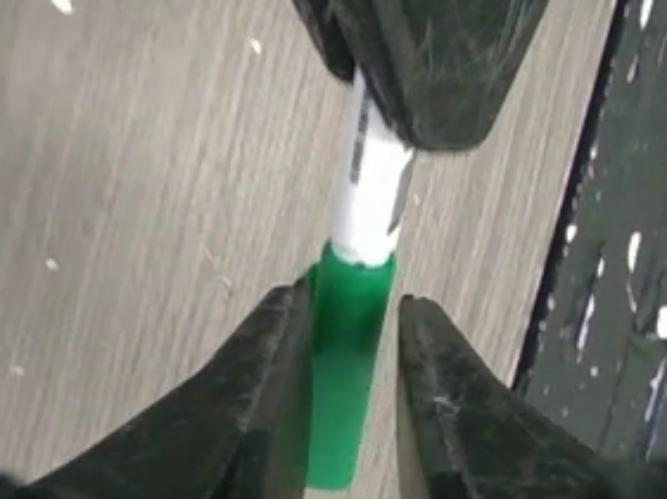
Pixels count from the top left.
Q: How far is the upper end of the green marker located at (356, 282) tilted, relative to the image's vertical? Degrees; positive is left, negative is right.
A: -9
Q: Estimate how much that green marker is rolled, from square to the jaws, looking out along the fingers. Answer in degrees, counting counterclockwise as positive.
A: -9
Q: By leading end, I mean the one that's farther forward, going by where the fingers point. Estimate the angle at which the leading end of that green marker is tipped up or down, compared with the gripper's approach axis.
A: 69° up
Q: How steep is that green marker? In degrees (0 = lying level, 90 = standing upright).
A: 25°
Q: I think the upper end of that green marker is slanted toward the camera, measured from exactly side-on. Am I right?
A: yes
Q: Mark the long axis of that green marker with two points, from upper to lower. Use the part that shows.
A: (389, 81) and (322, 489)
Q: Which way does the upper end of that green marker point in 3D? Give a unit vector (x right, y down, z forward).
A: x=0.12, y=-0.83, z=-0.54
